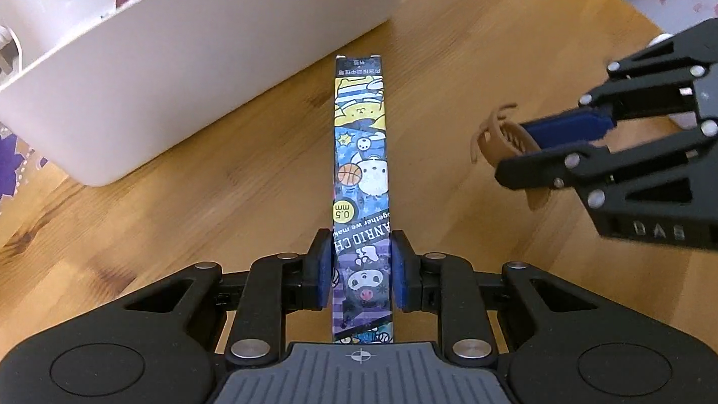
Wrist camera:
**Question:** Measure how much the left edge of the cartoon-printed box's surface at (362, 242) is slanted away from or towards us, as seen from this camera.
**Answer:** away from us by 2 degrees

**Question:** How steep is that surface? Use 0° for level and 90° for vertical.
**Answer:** 6 degrees

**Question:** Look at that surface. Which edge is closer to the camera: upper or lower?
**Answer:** the lower edge

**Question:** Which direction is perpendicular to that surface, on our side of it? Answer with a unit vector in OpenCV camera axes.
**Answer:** [-0.04, -0.34, -0.94]

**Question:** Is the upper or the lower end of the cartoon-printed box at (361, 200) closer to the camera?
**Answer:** the lower end

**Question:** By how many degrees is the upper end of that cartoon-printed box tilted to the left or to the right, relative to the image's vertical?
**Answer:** to the left by 1 degree

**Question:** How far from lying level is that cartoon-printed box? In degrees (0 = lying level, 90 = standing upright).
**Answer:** 2 degrees

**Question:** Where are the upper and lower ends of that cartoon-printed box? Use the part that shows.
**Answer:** (359, 56) and (363, 343)

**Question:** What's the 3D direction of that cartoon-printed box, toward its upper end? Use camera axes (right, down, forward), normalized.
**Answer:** [-0.01, -0.94, 0.33]

